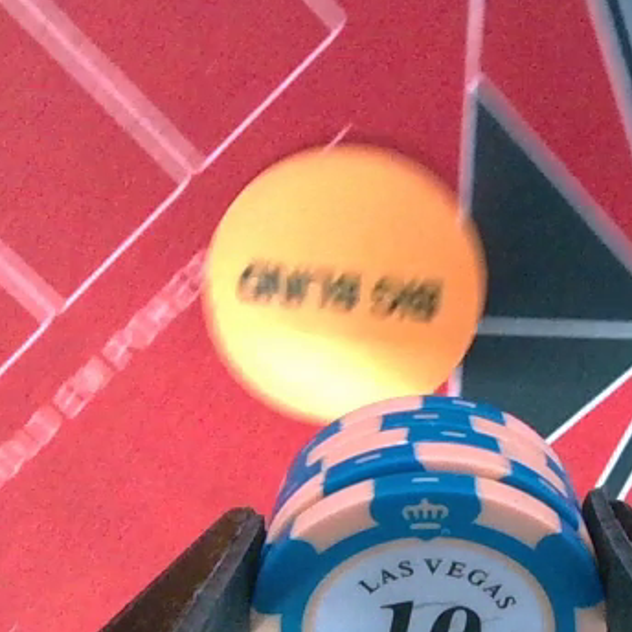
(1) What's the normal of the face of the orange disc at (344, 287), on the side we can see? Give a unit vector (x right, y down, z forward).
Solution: x=-0.15, y=0.23, z=-0.96
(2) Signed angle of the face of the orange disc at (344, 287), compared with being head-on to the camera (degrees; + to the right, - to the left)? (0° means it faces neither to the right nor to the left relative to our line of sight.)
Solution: -7
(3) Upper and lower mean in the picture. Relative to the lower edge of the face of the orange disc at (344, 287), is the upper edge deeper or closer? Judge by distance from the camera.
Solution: Closer.
